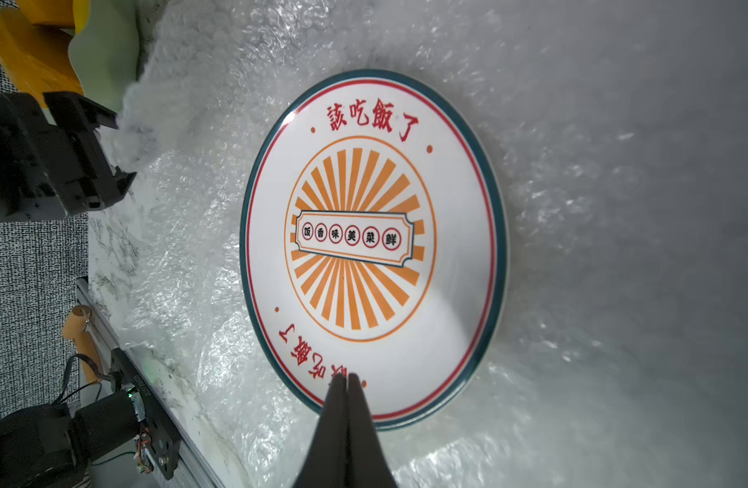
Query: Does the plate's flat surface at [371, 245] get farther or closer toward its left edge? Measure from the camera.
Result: Farther
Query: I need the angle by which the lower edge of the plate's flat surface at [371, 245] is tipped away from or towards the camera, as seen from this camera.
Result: 5 degrees away
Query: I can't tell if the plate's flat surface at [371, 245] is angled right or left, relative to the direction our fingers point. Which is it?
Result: Left
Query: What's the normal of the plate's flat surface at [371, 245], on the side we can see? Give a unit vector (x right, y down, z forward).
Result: [-0.49, 0.08, -0.87]
